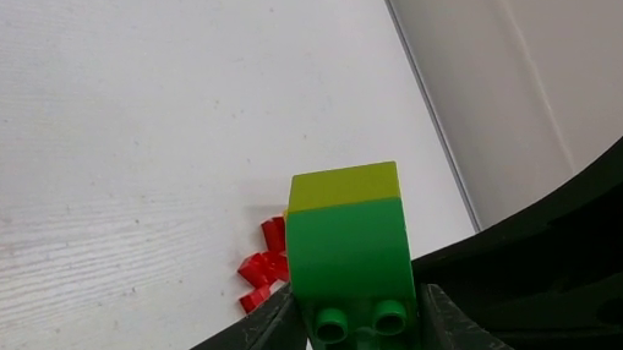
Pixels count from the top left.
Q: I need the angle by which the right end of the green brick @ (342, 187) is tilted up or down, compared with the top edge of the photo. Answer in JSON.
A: {"direction": "up", "degrees": 8}
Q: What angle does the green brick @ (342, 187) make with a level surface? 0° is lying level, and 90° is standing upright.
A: 52 deg
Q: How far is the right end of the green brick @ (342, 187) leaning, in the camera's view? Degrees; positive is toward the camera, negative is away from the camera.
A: 6
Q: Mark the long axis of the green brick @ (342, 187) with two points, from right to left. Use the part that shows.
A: (398, 180) and (285, 195)
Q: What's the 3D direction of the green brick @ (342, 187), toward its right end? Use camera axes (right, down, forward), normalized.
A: [0.98, -0.14, -0.16]
